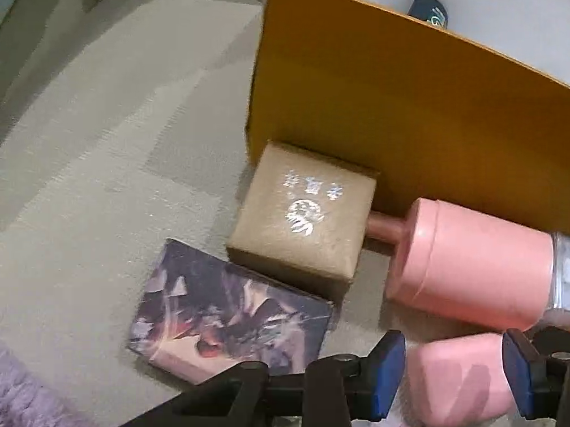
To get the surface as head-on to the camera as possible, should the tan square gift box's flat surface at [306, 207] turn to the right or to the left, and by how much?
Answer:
Turn it 4° to the left.
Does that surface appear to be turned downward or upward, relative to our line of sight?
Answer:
Upward.
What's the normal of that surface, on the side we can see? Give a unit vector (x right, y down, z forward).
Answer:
[0.02, -0.41, -0.91]
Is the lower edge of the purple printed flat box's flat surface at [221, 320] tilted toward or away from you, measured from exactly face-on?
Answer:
Toward me.
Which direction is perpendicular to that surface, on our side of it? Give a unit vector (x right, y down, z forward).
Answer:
[0.03, -0.40, -0.92]
